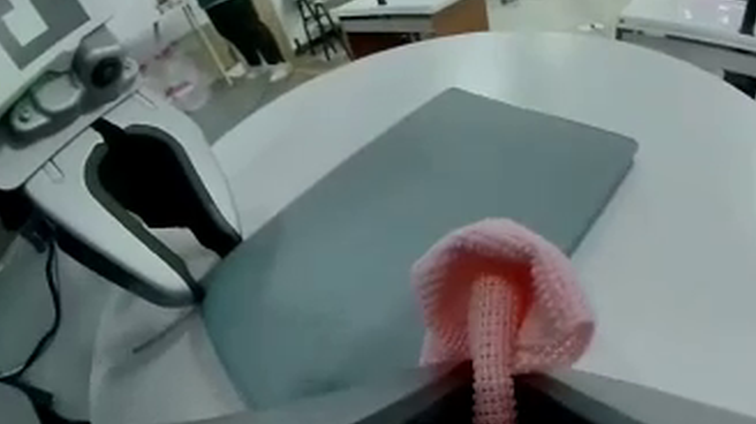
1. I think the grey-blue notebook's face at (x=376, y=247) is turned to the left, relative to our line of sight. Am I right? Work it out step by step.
Normal (right, down, forward): (-0.37, -0.65, -0.66)
Result: Yes.
